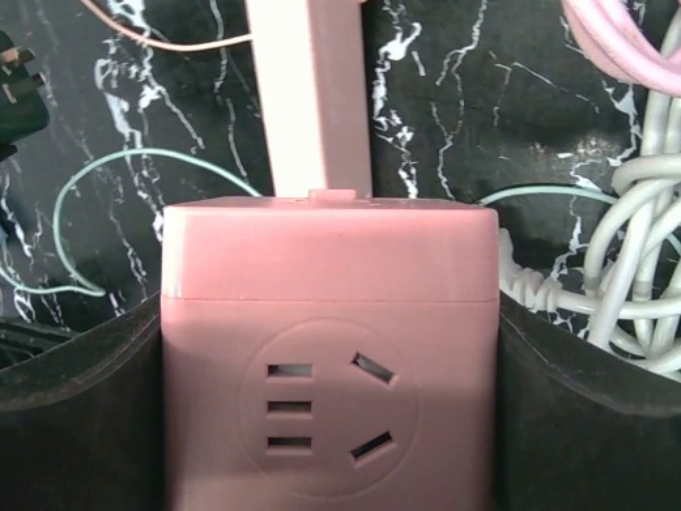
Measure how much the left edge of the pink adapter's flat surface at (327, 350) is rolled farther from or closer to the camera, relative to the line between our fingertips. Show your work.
Normal (right, down, forward): x=0.02, y=0.16, z=-0.99
Line between the fingertips: x=1.00, y=-0.01, z=0.01
Result: 0 degrees
